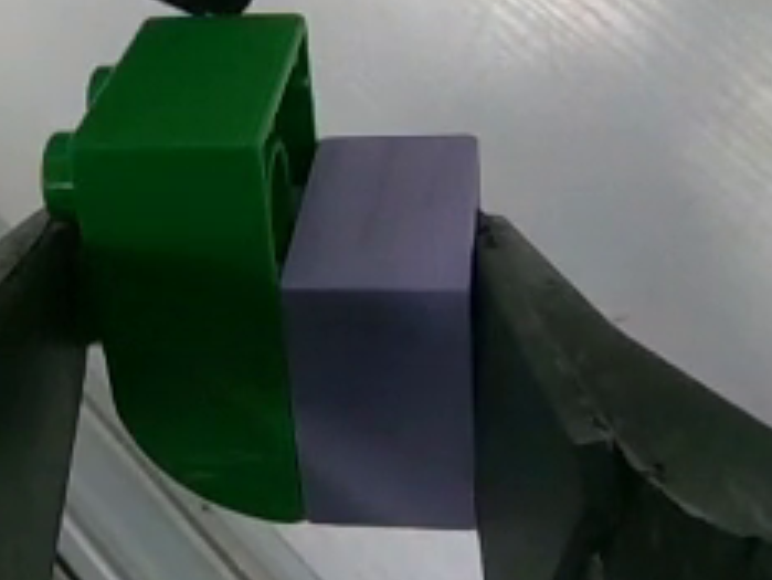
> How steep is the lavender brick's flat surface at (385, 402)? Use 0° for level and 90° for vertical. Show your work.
Normal (right, down, forward): [-0.12, 0.54, -0.83]
Up: [-0.37, -0.04, -0.93]
Result: 37°
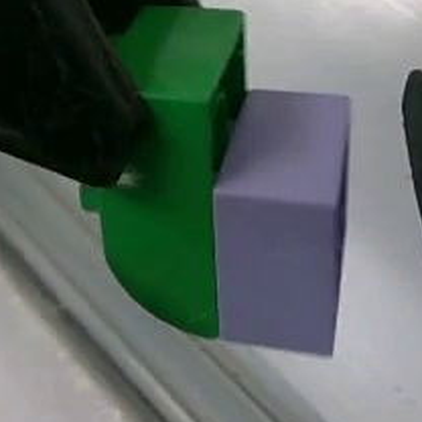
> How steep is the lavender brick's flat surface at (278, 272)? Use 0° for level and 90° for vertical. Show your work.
Normal (right, down, forward): [-0.25, 0.67, -0.70]
Up: [-0.46, 0.02, -0.89]
Result: 41°
